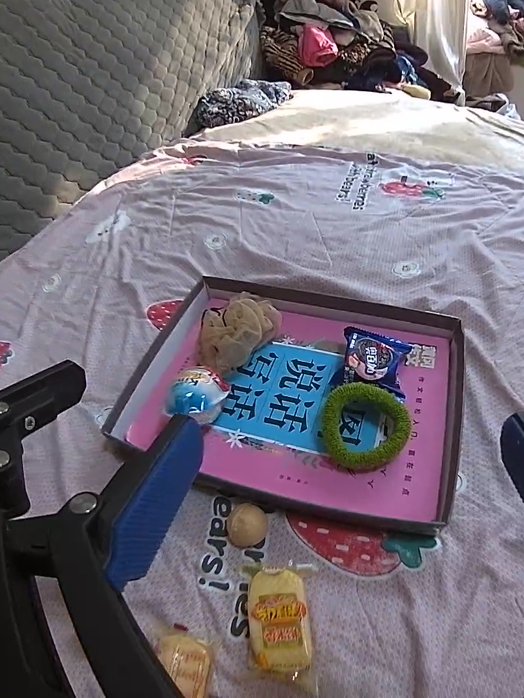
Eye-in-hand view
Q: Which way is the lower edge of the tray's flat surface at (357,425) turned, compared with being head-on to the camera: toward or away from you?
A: Toward.
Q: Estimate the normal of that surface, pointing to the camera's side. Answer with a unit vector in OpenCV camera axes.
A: (-0.14, -0.67, -0.73)
